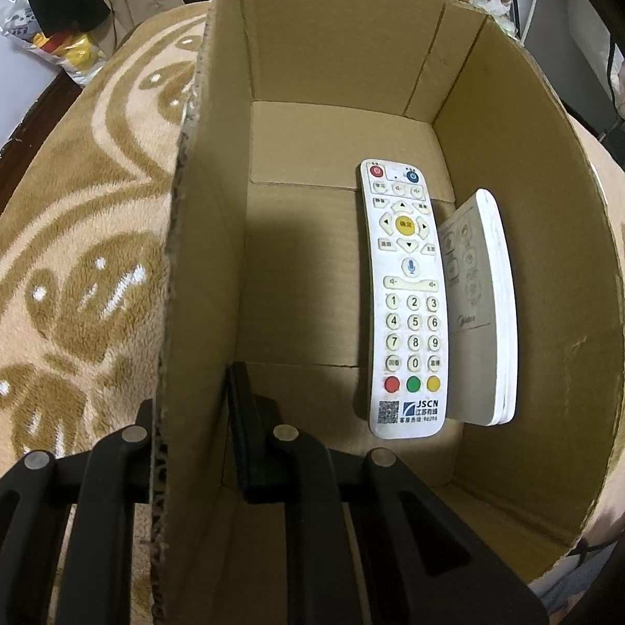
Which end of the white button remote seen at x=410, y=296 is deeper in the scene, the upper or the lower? the upper end
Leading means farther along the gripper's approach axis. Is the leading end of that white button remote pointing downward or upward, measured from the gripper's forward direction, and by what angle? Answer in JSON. {"direction": "up", "degrees": 60}
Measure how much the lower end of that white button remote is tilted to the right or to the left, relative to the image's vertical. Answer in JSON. {"direction": "right", "degrees": 5}
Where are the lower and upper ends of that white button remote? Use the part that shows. x=408, y=439 and x=385, y=155
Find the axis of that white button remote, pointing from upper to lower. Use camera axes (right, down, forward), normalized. (0.00, 0.98, -0.21)
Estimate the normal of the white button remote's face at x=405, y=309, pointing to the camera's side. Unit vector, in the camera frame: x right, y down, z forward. (0.11, -0.21, -0.97)
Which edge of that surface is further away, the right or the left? the right edge
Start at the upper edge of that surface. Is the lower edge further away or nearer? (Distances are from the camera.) nearer
